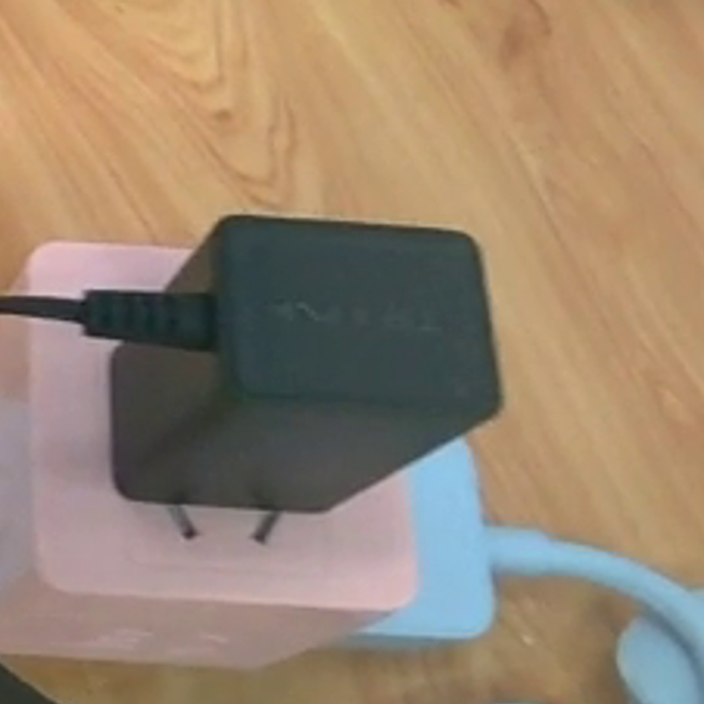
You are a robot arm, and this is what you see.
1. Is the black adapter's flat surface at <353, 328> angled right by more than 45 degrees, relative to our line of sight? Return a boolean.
False
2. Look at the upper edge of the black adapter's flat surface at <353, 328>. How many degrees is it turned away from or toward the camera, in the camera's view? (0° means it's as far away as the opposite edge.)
23 degrees away from the camera
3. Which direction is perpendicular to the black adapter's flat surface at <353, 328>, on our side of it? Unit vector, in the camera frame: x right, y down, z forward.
(0.39, -0.35, -0.85)
